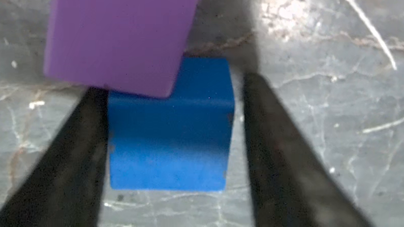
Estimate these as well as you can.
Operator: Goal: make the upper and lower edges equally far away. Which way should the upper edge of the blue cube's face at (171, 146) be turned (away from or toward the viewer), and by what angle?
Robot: turn it away from the viewer by 51 degrees
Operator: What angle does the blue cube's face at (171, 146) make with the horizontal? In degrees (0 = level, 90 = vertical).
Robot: 3 degrees
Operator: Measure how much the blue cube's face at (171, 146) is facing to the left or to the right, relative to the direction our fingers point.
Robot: left by 1 degree
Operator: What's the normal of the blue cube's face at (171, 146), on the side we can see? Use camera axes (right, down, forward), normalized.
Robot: [0.05, 0.74, -0.67]
